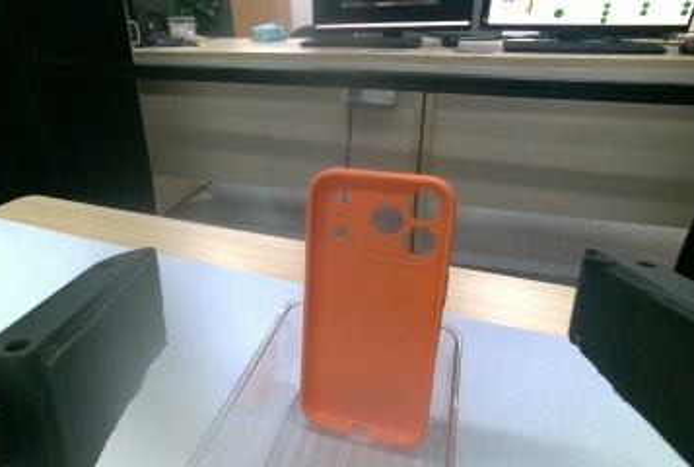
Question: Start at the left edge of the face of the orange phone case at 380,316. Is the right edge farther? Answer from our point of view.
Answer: no

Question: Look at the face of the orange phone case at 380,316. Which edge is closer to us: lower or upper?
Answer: upper

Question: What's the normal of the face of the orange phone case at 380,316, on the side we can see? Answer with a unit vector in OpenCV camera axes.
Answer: [-0.22, 0.22, -0.95]

